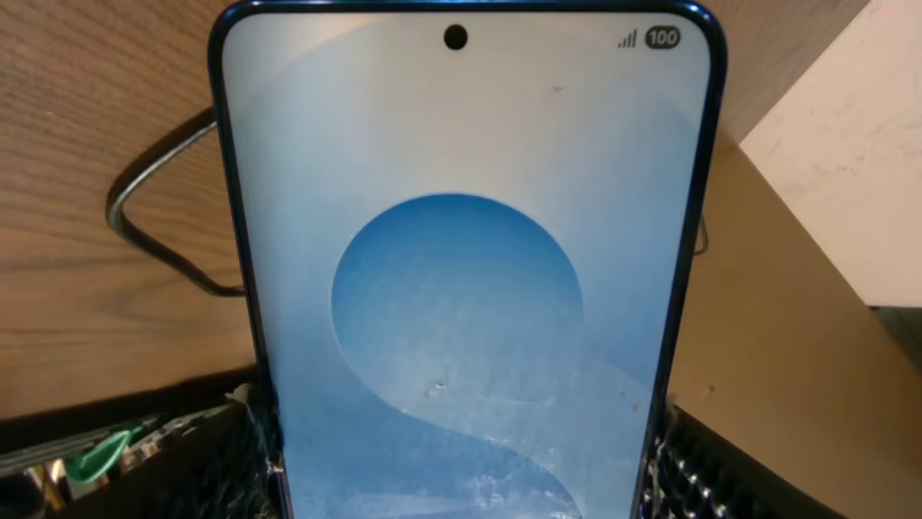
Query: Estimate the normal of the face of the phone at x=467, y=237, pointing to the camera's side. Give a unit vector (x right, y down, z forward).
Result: [-0.04, 0.34, -0.94]
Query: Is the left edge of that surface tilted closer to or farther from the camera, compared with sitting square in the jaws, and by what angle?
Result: Farther by 2 deg.
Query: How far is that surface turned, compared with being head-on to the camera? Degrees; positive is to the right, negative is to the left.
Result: -2
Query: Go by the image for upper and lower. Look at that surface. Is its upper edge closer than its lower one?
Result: Yes.
